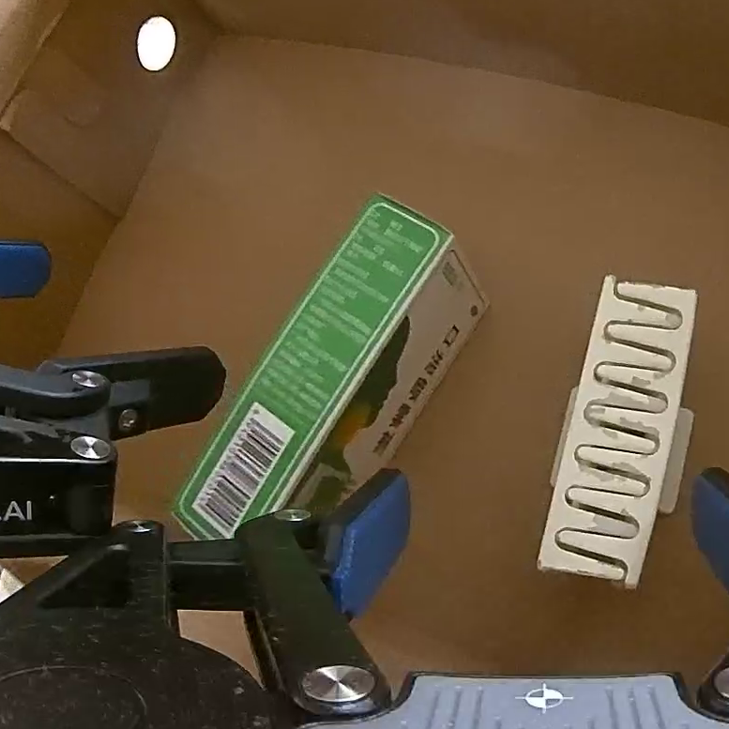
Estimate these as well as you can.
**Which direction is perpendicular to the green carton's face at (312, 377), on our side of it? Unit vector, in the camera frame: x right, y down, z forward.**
[-0.33, -0.23, -0.91]

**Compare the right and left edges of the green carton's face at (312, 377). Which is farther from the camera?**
left

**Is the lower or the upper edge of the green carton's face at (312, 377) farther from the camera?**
upper

